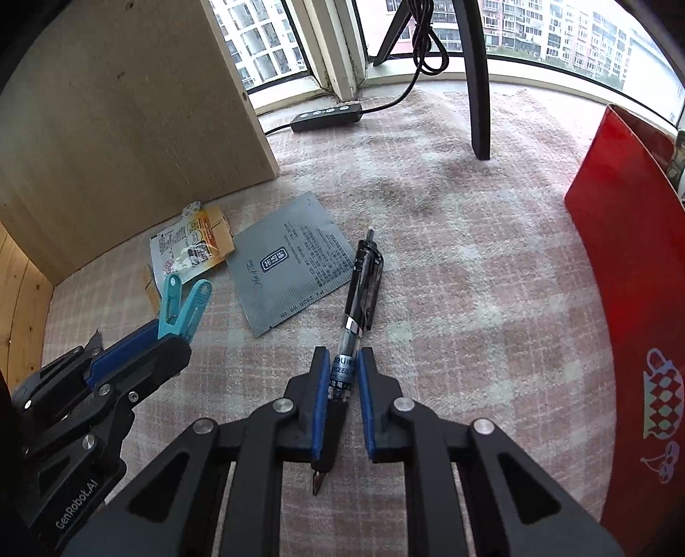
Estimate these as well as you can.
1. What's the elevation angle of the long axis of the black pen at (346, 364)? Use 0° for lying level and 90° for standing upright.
2 degrees
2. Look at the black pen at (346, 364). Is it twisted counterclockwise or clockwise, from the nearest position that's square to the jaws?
clockwise
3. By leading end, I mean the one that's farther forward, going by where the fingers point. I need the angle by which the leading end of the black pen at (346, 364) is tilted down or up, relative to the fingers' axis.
up by 56 degrees
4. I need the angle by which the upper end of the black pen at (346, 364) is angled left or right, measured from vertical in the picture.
right by 12 degrees
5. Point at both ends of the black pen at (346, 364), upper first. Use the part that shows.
(373, 230) and (316, 495)
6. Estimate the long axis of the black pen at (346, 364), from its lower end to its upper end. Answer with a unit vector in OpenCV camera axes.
(0.21, -0.92, 0.34)
